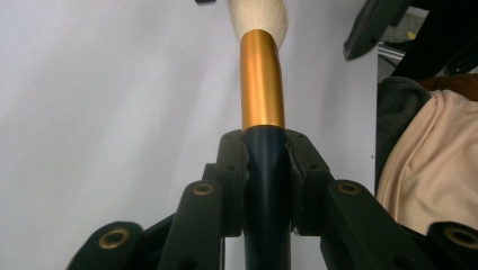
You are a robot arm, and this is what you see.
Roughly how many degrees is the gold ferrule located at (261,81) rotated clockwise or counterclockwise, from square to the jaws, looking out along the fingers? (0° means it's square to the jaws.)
3 degrees counterclockwise.
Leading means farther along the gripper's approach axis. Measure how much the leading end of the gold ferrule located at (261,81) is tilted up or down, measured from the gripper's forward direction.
53 degrees up.
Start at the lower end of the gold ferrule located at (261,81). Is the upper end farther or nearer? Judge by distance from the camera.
Farther.
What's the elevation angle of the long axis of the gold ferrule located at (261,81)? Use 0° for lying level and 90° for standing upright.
5 degrees.
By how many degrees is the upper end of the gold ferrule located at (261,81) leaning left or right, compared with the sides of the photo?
5 degrees left.
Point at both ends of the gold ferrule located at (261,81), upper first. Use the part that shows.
(257,30) and (266,129)
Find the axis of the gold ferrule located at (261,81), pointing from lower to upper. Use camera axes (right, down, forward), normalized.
[-0.05, -0.94, 0.33]
